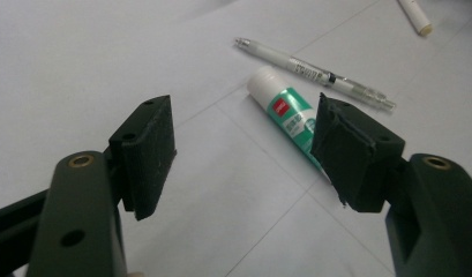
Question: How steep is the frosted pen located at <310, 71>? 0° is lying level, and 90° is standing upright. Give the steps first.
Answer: Ends: right <394, 107>; left <235, 40>
Axis, left to right (right, down, forward): (0.90, 0.43, -0.10)
Up: (0.15, -0.52, -0.84)
Result: 0°

